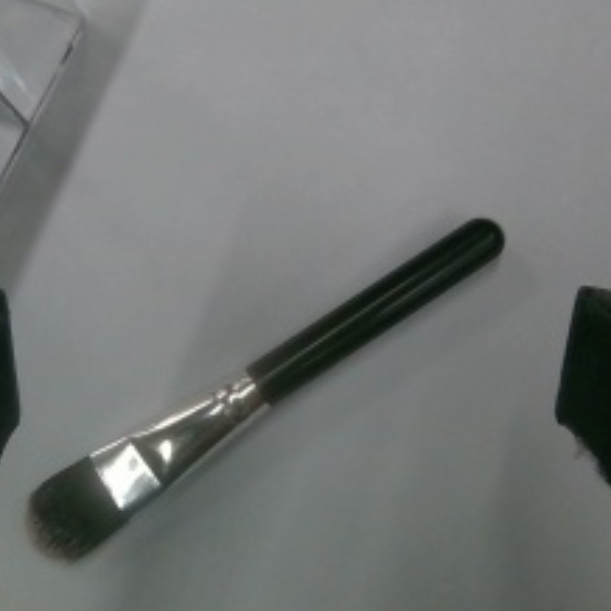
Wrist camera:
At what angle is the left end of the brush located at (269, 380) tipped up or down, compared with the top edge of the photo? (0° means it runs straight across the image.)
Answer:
down by 33 deg
